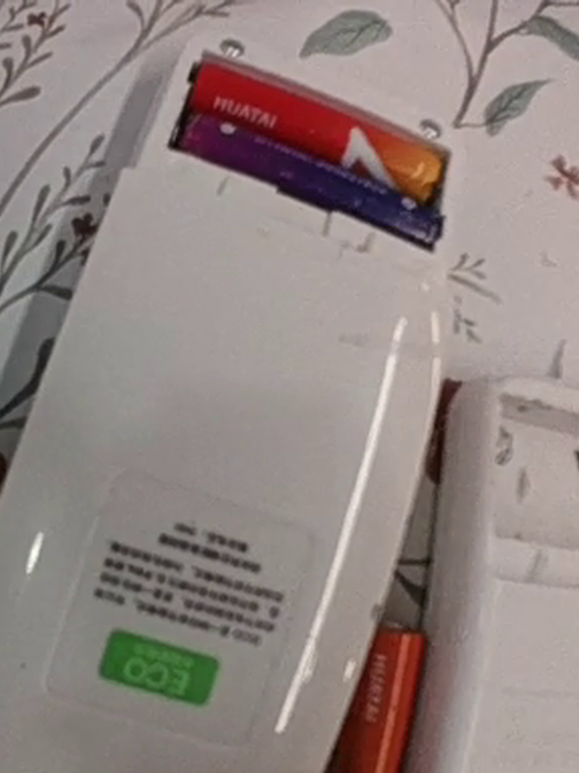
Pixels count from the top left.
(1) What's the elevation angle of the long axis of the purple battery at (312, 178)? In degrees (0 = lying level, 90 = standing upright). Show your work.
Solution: Ends: right (440, 235); left (180, 129)
Axis, left to right (right, down, forward): x=0.92, y=0.36, z=0.19
Up: x=0.29, y=-0.23, z=-0.93
Result: 1°.
